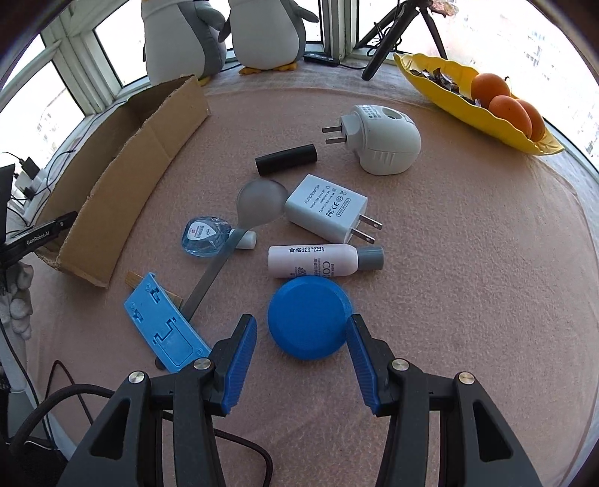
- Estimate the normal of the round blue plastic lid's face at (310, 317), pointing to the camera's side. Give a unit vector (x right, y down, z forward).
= [-0.08, -0.44, -0.90]
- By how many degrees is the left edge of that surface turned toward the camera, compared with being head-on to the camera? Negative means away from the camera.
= -2
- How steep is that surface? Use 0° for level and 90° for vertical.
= 1 deg
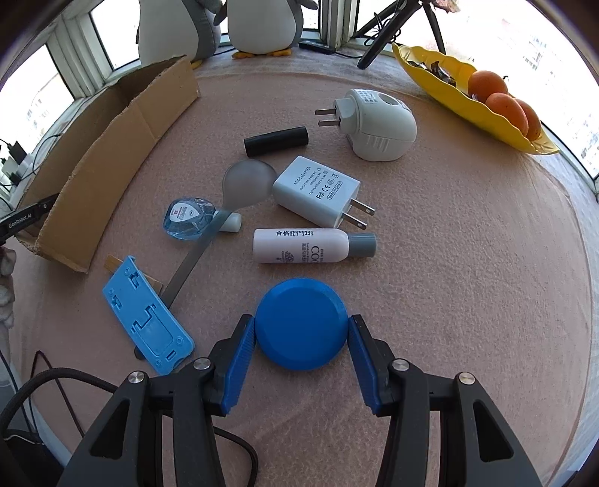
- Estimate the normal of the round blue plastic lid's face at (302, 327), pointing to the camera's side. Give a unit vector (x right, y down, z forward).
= [-0.01, -0.28, -0.96]
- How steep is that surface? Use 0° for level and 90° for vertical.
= 8 deg
